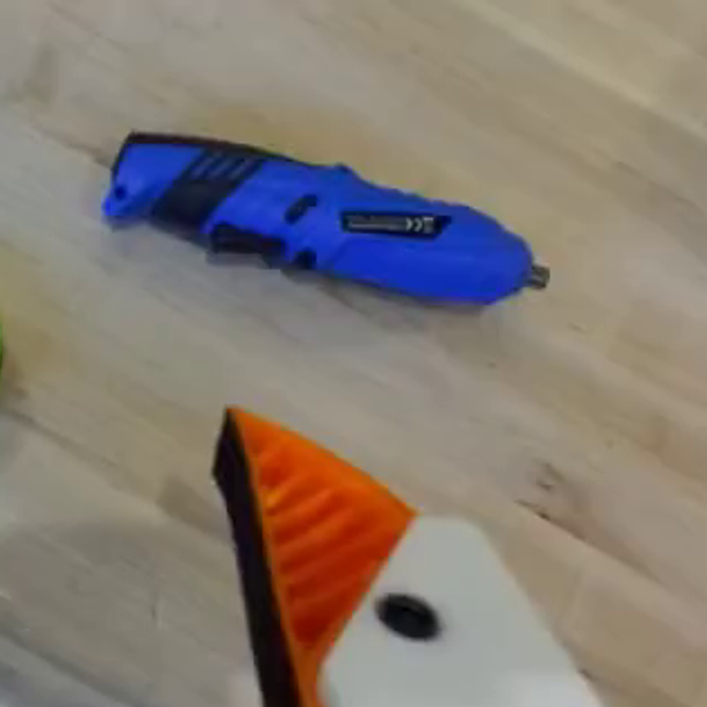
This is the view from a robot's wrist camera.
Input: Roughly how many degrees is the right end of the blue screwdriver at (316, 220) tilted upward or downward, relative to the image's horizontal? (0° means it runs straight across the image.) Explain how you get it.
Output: Ends: right (549, 280); left (113, 168)
Result: 14 degrees downward
